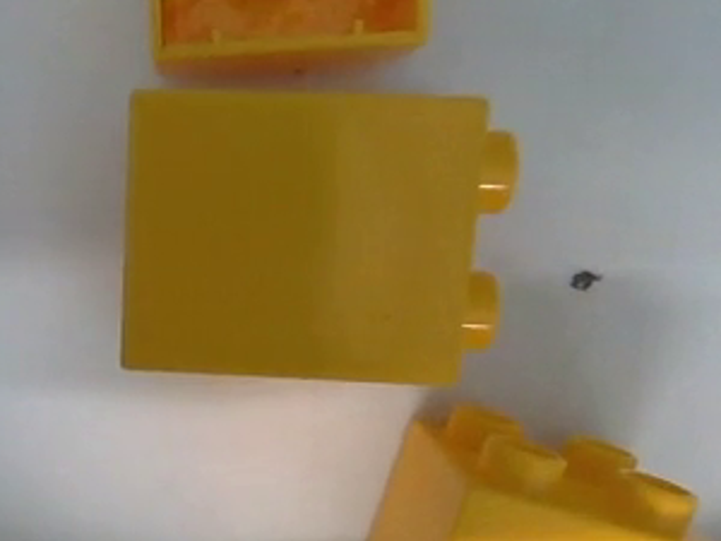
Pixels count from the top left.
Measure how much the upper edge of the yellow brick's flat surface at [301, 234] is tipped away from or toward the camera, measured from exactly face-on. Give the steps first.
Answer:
Normal (right, down, forward): [0.17, 0.16, -0.97]
Result: Toward by 7°
